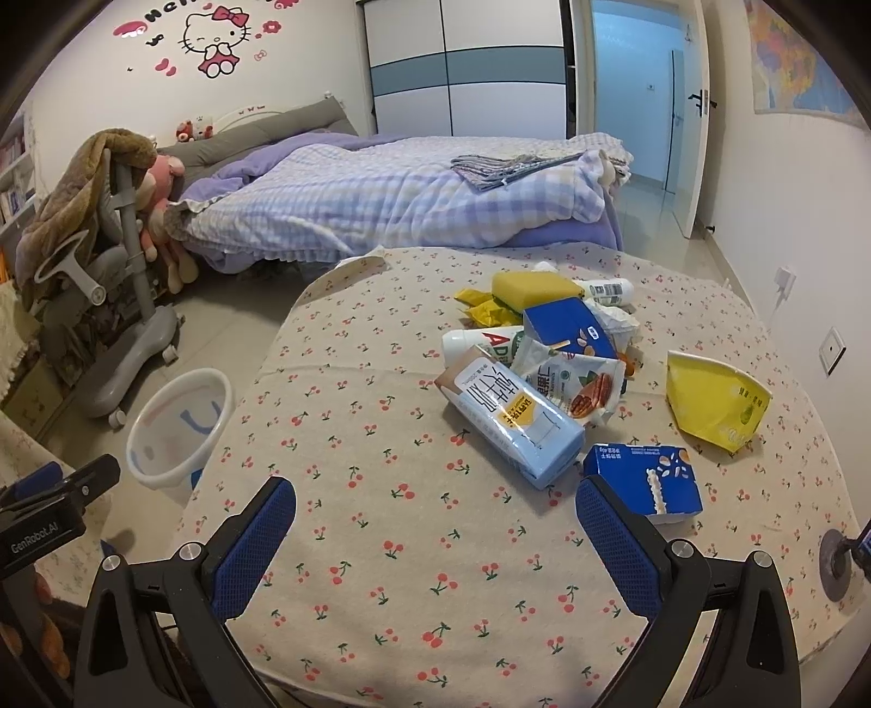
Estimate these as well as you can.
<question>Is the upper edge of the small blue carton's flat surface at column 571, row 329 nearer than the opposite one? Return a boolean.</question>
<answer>False</answer>
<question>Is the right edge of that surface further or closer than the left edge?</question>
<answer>Further.</answer>
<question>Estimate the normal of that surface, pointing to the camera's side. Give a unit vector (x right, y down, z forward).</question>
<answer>[0.09, -0.47, -0.88]</answer>
